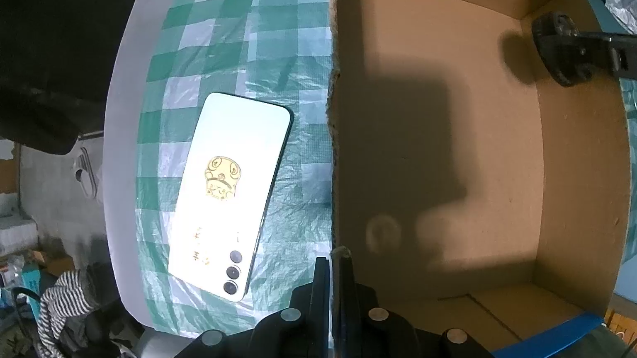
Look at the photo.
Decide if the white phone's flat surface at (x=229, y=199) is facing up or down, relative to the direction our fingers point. Up
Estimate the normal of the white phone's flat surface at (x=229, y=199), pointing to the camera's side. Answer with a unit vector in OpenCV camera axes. [-0.02, 0.01, -1.00]
